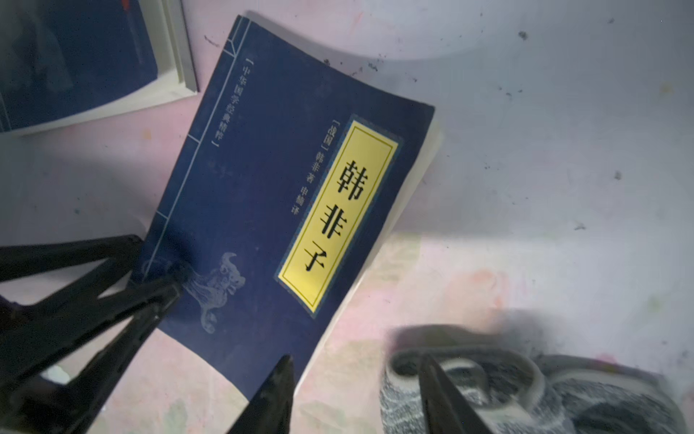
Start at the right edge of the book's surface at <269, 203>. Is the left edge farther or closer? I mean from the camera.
farther
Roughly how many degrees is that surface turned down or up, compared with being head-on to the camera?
3 deg down
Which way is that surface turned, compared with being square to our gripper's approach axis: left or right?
left
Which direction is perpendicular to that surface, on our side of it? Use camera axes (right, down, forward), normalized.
(-0.15, 0.10, -0.98)
